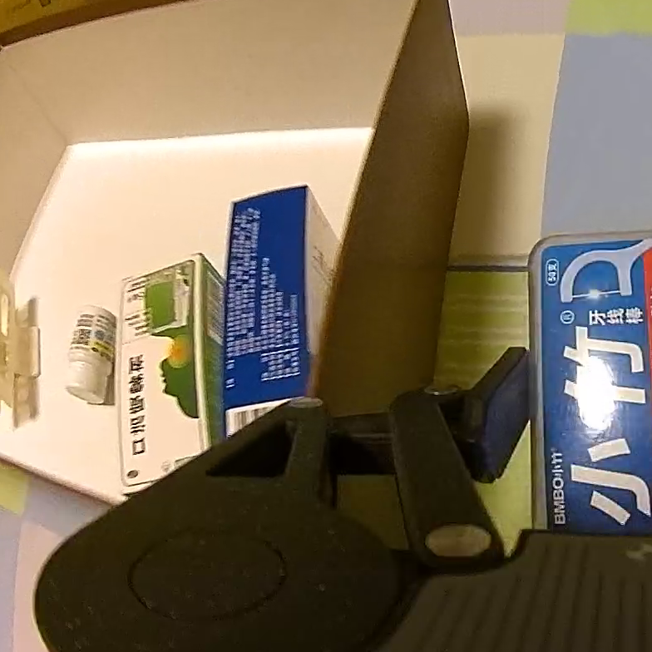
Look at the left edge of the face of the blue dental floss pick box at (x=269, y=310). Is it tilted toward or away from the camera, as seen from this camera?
Away from the camera.

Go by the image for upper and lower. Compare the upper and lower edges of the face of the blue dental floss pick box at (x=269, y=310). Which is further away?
The upper edge.

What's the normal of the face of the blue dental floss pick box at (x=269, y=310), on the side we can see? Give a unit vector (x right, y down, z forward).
(-0.36, -0.44, -0.82)

